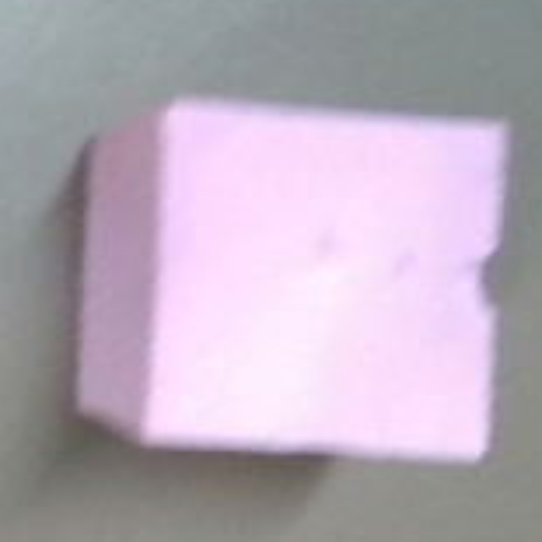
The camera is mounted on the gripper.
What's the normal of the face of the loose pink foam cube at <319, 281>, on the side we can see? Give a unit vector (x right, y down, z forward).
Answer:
(0.32, 0.01, -0.95)
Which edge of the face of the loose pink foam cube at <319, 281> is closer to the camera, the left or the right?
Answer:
The left edge
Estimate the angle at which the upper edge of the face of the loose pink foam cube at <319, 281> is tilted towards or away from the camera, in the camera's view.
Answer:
Towards the camera by 1 deg
